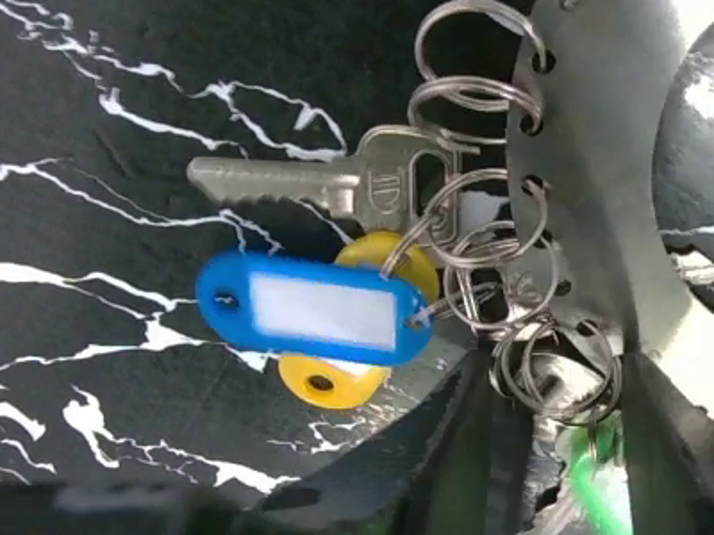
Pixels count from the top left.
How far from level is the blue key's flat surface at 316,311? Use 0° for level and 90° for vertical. 1°
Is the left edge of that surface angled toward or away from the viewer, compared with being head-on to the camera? away
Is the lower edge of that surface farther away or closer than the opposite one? farther away
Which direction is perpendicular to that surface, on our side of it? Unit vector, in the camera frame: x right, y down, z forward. [-0.29, 0.44, -0.85]
